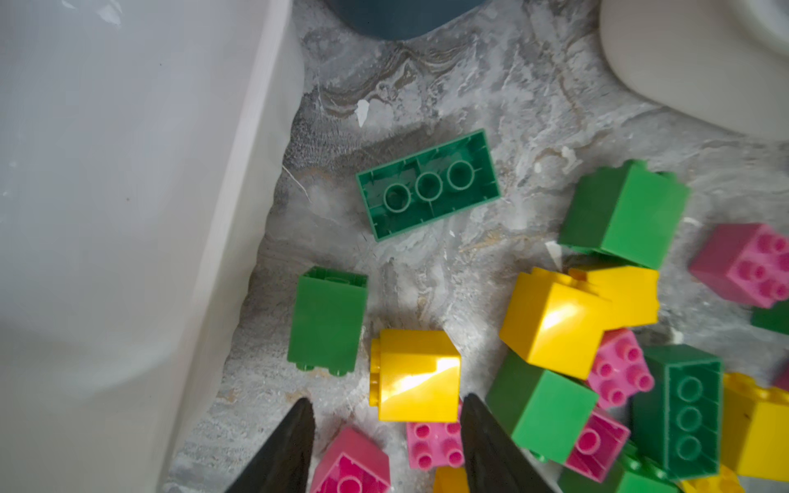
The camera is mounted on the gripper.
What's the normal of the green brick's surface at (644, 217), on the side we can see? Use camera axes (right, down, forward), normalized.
(0.06, 0.09, -0.99)
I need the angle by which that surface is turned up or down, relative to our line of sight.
down by 2 degrees
